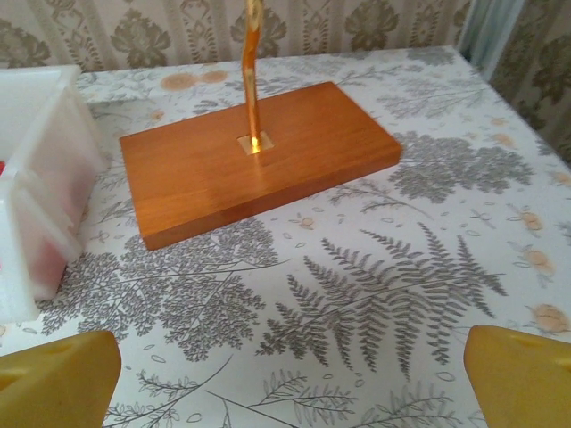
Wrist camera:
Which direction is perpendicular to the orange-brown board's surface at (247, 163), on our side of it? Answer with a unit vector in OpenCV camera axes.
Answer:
[-0.02, -0.64, -0.77]
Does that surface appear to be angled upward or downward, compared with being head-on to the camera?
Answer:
up
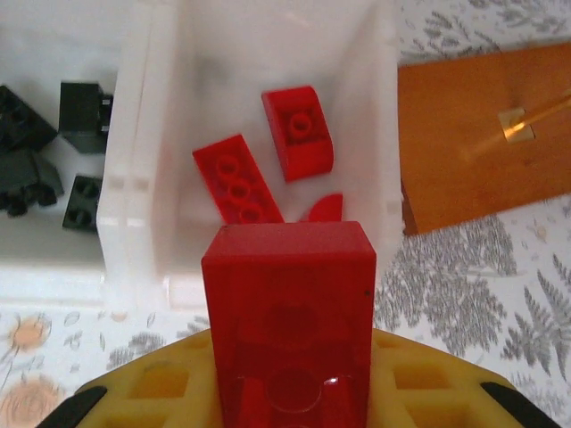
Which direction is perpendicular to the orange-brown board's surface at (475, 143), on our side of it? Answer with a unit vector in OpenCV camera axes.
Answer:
[0.17, -0.18, -0.97]
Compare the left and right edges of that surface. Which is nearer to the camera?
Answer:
left
